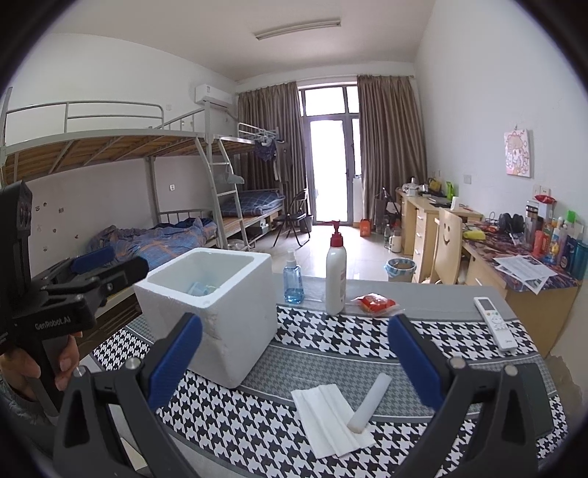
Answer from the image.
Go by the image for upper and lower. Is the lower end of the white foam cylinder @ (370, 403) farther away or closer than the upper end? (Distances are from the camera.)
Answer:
closer
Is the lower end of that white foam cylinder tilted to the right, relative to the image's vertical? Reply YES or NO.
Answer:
NO
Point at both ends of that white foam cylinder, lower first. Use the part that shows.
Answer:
(352, 432) and (386, 373)
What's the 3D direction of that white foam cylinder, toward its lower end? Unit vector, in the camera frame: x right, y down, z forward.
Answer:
(-0.60, 0.24, -0.76)
